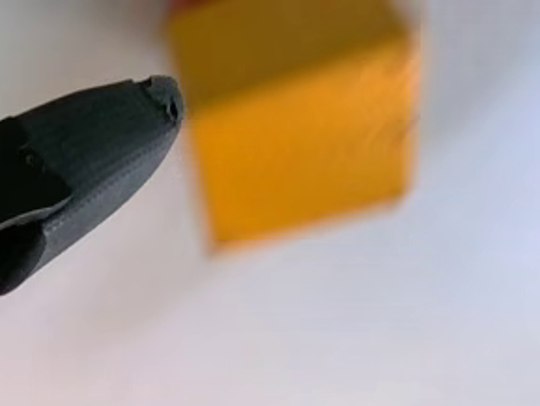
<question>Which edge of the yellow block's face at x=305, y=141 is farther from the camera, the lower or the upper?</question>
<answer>lower</answer>
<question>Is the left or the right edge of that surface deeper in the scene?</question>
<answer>right</answer>
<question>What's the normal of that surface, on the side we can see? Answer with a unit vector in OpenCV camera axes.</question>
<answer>x=0.14, y=0.54, z=-0.83</answer>
